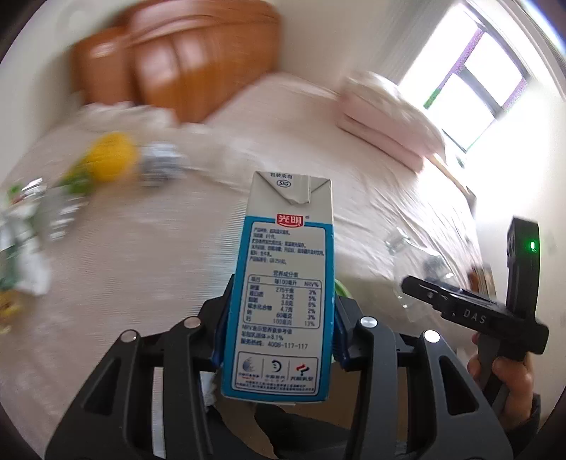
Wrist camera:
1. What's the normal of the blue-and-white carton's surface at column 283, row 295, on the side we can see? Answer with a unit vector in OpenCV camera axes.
[0.06, -0.47, -0.88]
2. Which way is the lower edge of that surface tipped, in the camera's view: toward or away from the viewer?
toward the viewer
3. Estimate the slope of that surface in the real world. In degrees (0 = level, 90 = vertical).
14 degrees
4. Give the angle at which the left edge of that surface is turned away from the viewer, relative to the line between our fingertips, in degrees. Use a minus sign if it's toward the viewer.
-2
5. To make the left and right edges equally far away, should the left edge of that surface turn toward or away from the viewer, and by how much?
turn it 4 degrees away from the viewer
